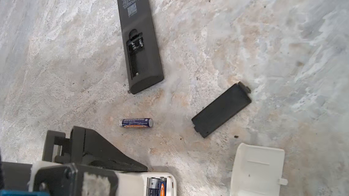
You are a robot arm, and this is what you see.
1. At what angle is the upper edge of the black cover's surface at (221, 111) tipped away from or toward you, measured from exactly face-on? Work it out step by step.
Normal (right, down, forward): (-0.40, -0.38, -0.83)
Result: 20 degrees away
